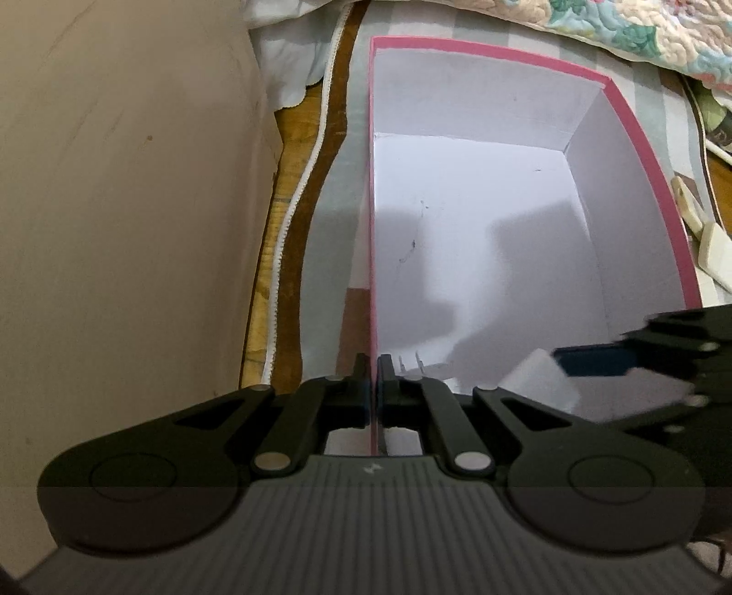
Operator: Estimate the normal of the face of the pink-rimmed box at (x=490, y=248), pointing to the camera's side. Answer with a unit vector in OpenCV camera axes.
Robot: (-0.02, -0.25, -0.97)
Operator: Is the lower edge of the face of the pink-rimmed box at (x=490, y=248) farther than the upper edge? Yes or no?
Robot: No.
